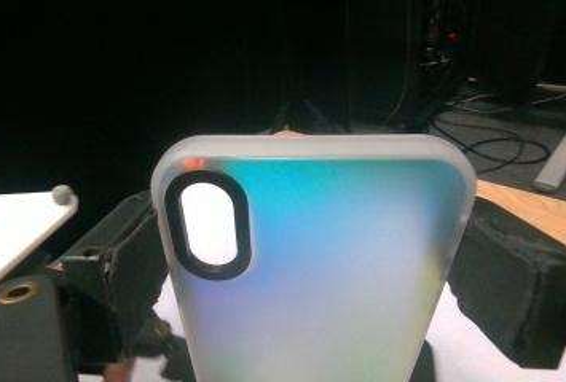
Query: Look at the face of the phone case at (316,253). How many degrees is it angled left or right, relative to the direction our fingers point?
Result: Left by 2°.
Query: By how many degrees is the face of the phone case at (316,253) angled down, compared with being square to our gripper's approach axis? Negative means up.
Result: 10
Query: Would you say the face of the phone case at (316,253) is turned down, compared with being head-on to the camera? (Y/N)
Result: Y
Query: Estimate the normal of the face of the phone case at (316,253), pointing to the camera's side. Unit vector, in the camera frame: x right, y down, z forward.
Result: [0.01, 0.46, -0.89]
